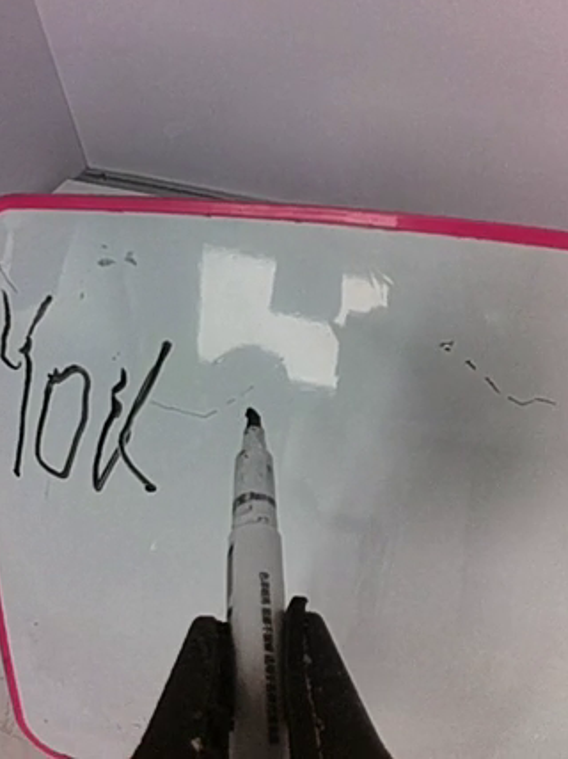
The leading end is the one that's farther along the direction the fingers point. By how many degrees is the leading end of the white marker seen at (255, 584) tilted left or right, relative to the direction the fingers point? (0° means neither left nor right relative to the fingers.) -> left by 1 degree
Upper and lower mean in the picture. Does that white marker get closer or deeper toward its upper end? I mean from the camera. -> deeper
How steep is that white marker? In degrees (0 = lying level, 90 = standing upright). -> 18 degrees
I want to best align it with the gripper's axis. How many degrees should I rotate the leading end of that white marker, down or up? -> turn it down by 3 degrees
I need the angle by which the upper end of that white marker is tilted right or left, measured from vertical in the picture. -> left by 2 degrees
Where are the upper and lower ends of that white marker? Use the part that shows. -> (250, 409) and (261, 758)
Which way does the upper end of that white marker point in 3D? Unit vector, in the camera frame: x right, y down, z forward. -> x=-0.06, y=-0.55, z=0.84
